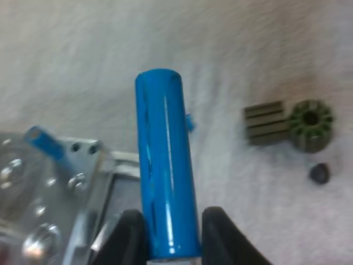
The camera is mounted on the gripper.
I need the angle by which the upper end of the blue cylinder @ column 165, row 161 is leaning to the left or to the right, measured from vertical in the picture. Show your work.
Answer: Ends: upper column 158, row 69; lower column 173, row 258
Result: Left by 5°.
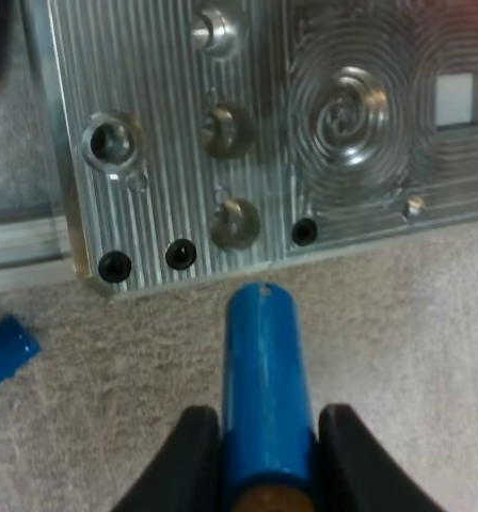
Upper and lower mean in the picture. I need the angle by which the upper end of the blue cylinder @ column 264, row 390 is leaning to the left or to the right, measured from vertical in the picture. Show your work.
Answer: Ends: upper column 256, row 284; lower column 273, row 505
Result: Left by 4°.
